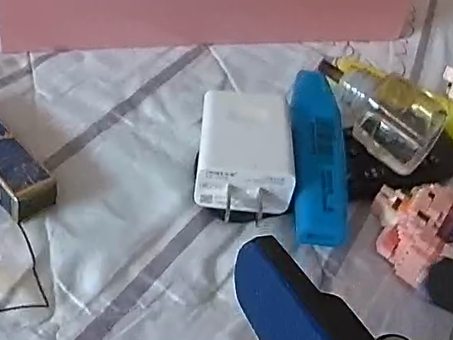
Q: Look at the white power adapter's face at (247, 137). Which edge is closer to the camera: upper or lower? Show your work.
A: Normal (right, down, forward): (0.12, -0.65, -0.75)
Result: lower
